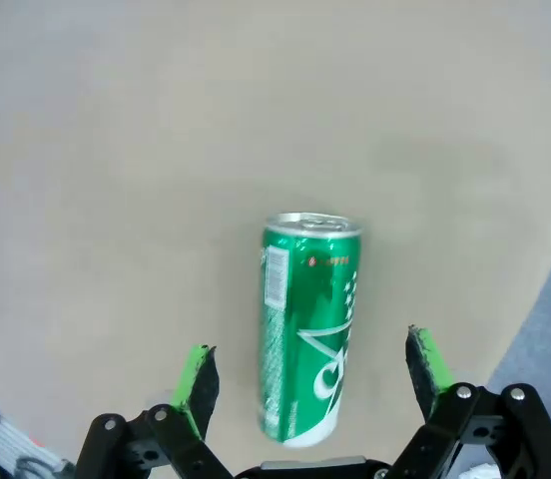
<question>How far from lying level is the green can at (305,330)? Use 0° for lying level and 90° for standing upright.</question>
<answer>1 deg</answer>
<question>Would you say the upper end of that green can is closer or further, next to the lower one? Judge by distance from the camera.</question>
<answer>Closer</answer>
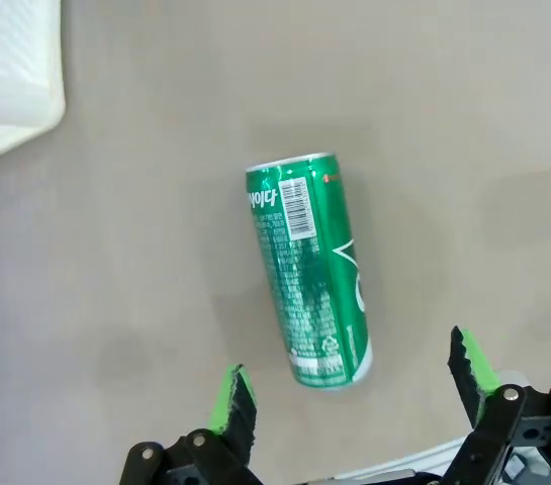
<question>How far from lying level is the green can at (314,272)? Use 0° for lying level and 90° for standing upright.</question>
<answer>1 deg</answer>
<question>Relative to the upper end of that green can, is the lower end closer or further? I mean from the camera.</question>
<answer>Further</answer>
